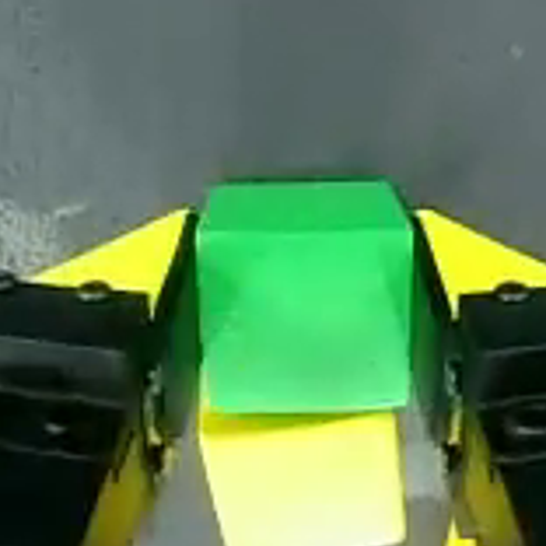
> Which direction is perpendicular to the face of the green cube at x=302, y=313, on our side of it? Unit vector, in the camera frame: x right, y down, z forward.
x=0.00, y=0.32, z=-0.95
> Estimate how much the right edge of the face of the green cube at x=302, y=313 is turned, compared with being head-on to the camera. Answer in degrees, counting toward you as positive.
-2
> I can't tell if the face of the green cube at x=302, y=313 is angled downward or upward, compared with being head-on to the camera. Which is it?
down
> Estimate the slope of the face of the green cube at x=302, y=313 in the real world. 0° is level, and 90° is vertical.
4 degrees
